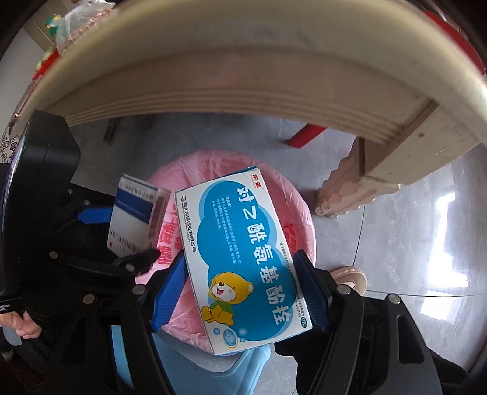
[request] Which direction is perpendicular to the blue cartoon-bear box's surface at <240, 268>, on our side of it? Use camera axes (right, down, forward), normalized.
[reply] [-0.04, -0.42, -0.91]
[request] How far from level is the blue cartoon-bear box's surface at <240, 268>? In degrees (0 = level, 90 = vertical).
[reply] 13 deg
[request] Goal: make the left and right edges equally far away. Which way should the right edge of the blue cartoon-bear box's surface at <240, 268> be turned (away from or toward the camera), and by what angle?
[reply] Turn it away from the camera by 3 deg
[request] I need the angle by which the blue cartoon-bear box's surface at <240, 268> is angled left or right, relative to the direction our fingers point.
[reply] Left by 4 deg
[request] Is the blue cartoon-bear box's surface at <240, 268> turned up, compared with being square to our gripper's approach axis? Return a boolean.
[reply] True
